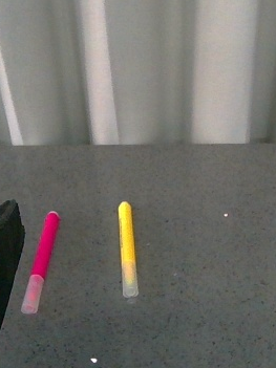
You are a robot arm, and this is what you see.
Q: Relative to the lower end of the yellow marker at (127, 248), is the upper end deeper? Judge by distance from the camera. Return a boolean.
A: true
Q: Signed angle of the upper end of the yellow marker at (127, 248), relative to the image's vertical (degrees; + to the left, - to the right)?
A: 4
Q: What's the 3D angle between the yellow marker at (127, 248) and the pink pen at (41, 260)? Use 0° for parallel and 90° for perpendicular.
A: 5 degrees
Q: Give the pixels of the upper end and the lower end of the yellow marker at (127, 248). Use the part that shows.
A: (124, 201) and (130, 297)
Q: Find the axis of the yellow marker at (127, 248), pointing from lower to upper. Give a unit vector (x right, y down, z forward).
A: (-0.07, -0.66, 0.75)
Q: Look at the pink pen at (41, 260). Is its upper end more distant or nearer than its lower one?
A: more distant
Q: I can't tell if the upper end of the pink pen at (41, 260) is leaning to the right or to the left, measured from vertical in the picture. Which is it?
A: right
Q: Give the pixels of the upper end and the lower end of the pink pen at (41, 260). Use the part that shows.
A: (54, 211) and (27, 314)
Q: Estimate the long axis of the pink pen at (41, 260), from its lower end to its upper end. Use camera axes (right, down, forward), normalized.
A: (0.02, -0.65, 0.76)
